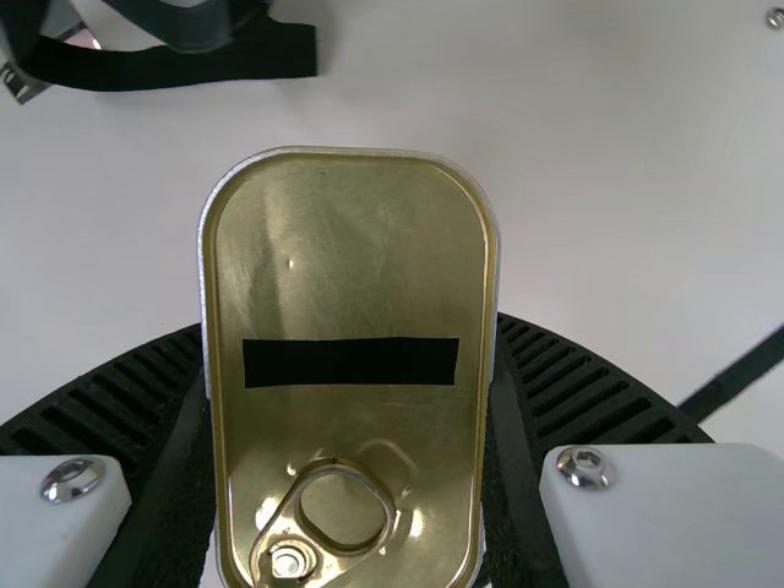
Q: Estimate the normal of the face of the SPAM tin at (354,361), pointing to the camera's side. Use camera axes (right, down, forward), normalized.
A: x=0.05, y=0.09, z=-0.99
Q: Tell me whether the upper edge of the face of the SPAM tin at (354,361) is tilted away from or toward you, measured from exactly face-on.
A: toward me
